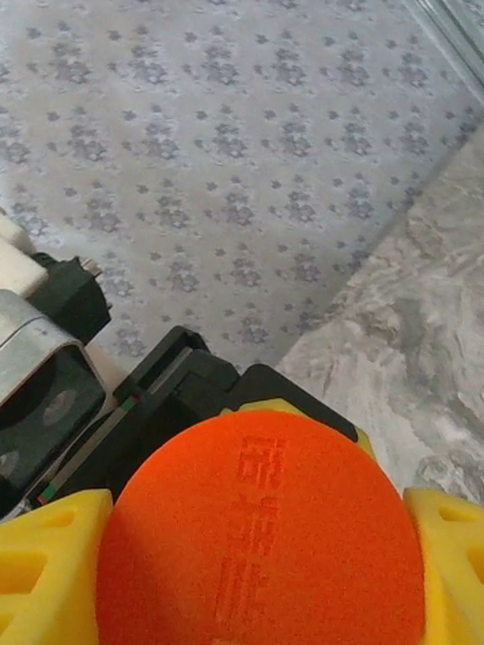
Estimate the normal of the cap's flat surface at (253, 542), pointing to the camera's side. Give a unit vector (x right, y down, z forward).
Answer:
x=-0.07, y=-0.50, z=-0.86
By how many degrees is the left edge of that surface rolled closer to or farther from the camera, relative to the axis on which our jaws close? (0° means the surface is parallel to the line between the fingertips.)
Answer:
farther from the camera by 2 degrees
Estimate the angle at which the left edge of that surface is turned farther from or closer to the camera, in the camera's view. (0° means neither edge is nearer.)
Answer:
farther from the camera by 3 degrees
